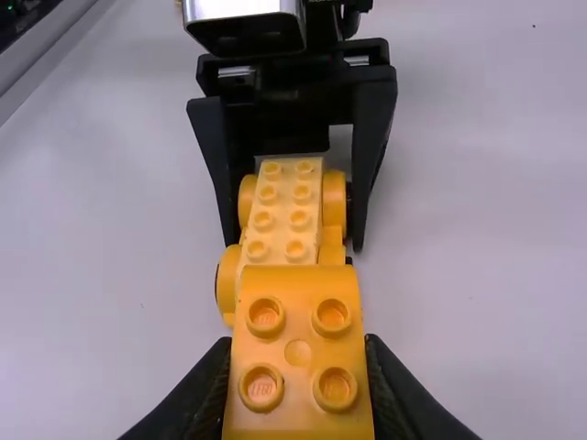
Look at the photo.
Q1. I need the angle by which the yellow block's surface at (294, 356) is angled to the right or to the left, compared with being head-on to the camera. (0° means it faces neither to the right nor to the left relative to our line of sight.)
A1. 3 degrees left

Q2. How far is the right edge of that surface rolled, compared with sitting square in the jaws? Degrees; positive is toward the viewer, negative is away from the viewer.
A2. 2

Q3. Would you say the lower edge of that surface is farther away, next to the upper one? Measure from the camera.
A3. no

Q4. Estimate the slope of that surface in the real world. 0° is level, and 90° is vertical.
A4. 7 degrees

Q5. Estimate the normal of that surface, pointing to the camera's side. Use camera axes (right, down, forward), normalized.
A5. (-0.06, -0.56, -0.82)

